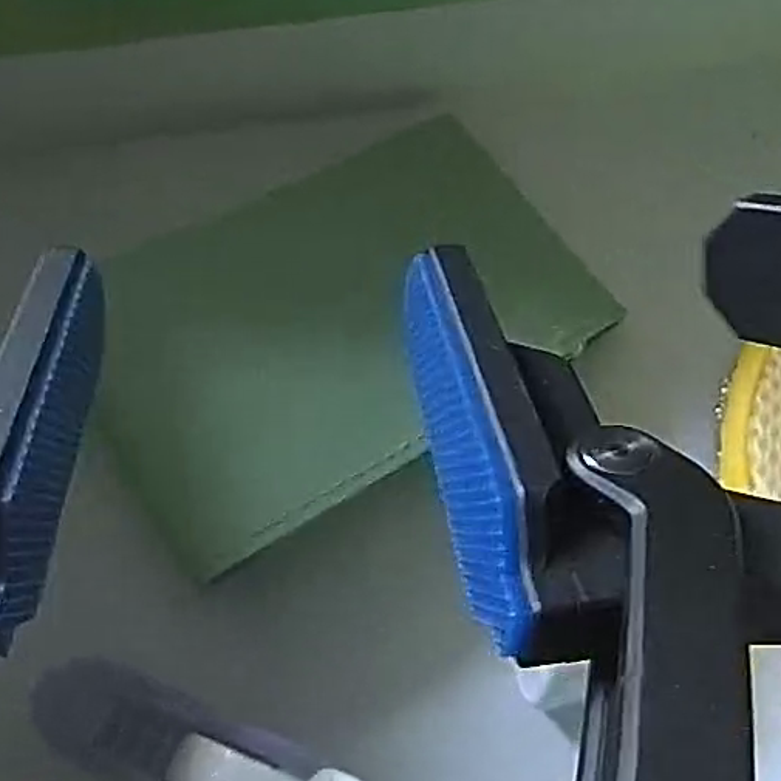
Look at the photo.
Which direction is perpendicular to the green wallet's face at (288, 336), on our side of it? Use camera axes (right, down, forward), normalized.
x=0.13, y=-0.37, z=-0.92
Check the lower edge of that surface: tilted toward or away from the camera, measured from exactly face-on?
toward
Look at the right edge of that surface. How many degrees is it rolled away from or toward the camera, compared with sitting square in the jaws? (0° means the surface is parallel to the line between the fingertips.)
0°
